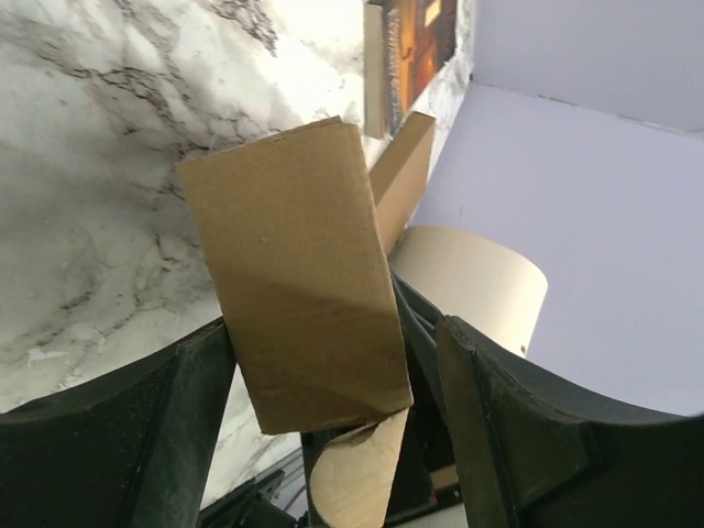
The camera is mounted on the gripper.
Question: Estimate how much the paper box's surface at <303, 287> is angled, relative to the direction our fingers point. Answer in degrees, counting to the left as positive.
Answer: 0

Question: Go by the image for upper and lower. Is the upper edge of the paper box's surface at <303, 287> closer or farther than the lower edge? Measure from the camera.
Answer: Closer.

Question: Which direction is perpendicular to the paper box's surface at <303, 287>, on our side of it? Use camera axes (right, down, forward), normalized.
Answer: (0.01, 0.22, -0.98)

